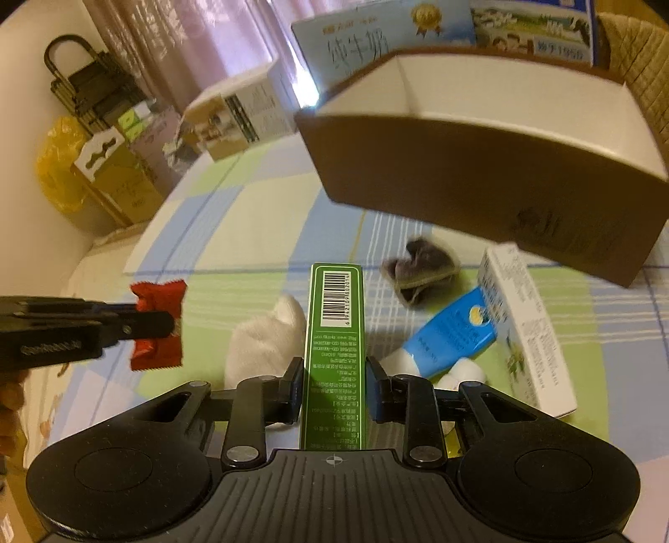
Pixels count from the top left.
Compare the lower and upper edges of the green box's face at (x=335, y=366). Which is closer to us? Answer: the lower edge
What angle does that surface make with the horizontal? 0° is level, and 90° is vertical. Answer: 17 deg
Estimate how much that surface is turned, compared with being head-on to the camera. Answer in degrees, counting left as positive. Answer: 1
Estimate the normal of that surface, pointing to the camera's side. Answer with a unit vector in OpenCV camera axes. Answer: x=-0.01, y=-0.63, z=-0.77
